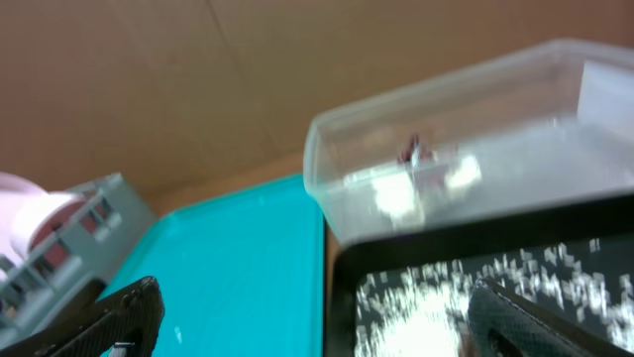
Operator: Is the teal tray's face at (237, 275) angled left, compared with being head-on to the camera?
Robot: Yes
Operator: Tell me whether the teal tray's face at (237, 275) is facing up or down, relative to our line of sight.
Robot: Up
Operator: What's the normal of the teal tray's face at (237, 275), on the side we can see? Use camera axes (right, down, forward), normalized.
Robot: [-0.33, -0.82, -0.47]
